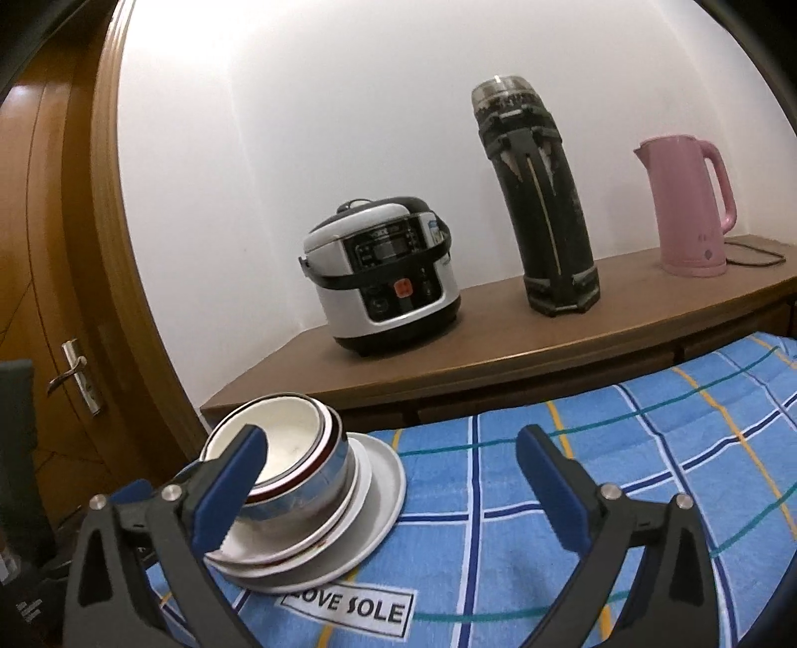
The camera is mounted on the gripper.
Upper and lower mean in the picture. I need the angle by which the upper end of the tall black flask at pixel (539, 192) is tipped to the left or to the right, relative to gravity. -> 0°
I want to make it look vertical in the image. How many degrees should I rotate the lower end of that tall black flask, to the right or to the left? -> turn it 17° to the left
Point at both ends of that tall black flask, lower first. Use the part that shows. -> (565, 314) and (494, 76)
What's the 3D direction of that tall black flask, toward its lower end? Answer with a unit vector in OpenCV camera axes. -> [0.29, 0.93, 0.24]
